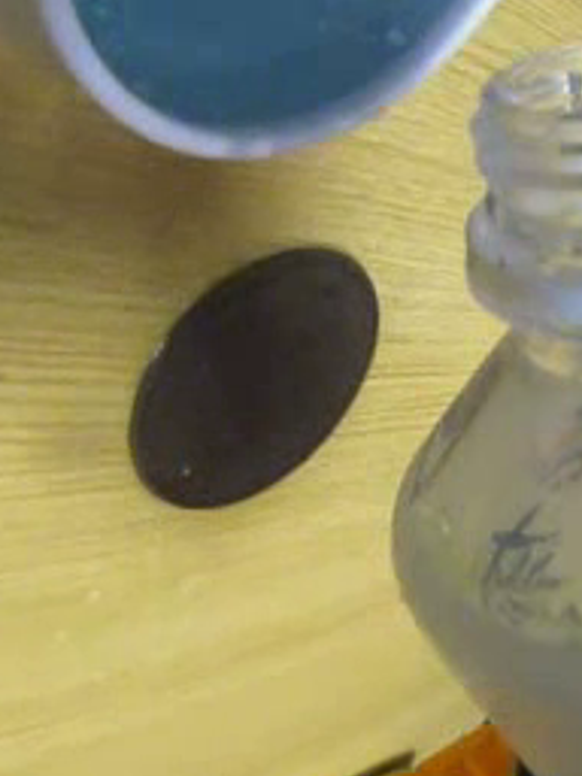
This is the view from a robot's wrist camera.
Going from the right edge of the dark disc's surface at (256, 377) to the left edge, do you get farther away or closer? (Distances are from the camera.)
Closer
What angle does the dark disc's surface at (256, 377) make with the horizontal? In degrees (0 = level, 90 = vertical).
3 degrees
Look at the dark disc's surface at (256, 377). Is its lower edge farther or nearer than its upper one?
Farther
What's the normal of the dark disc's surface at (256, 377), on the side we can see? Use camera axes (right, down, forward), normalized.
x=0.70, y=0.46, z=-0.55
